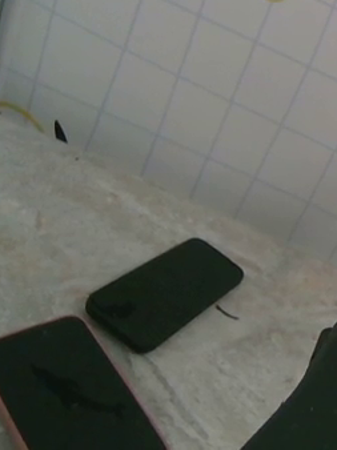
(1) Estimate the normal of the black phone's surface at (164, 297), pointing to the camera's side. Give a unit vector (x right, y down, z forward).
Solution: [0.30, -0.73, -0.61]
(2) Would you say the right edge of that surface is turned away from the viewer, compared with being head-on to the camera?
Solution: Yes.
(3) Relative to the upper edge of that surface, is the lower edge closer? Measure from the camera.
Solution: Yes.
